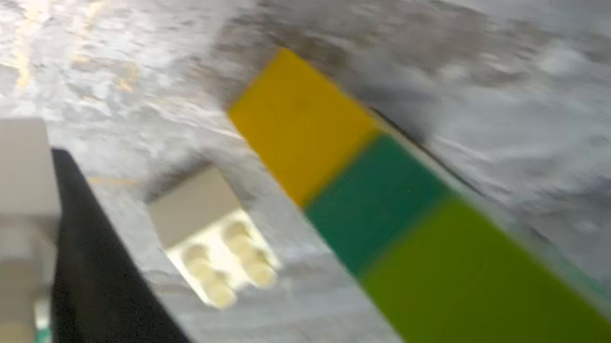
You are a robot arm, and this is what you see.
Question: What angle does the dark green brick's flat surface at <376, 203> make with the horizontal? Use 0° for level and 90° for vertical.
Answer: 89°

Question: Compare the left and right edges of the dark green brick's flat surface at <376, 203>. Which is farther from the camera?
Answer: the left edge

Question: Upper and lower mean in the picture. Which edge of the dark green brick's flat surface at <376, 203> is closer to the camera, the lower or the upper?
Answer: the lower edge

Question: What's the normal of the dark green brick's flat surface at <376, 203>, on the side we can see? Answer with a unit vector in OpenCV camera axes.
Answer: [-0.49, -0.30, -0.82]

